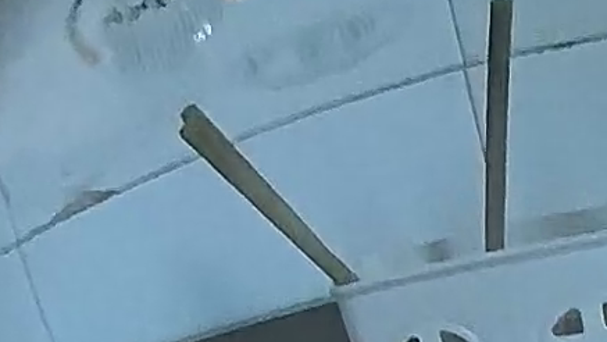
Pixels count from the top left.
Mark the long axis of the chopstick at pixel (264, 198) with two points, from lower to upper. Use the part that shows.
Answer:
(350, 287) and (179, 111)
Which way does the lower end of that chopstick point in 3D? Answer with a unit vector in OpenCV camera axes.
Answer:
(0.66, 0.73, 0.21)
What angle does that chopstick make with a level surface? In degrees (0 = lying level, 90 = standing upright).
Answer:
62°
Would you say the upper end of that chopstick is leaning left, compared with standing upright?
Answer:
yep
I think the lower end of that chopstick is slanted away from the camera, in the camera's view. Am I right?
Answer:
yep
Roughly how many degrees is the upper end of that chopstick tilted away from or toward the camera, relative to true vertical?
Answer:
12° toward
